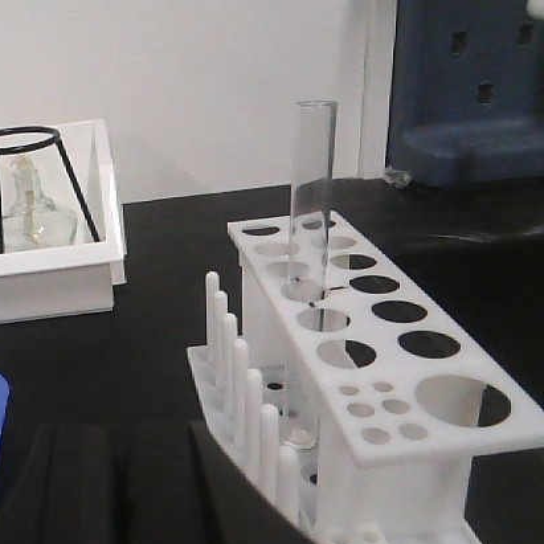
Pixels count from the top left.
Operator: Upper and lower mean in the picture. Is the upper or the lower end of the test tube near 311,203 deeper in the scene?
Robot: Lower.
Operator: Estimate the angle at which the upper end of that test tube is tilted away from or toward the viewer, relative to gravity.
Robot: 1° toward.
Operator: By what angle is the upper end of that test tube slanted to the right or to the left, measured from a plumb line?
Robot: 2° right.
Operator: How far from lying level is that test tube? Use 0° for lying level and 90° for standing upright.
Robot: 87°.
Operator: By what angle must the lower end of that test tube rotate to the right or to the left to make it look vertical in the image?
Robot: Turn it 4° right.
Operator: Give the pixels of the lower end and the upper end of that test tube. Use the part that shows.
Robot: 305,301 and 318,100
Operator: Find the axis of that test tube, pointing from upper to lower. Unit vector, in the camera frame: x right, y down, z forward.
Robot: (-0.02, 0.90, 0.44)
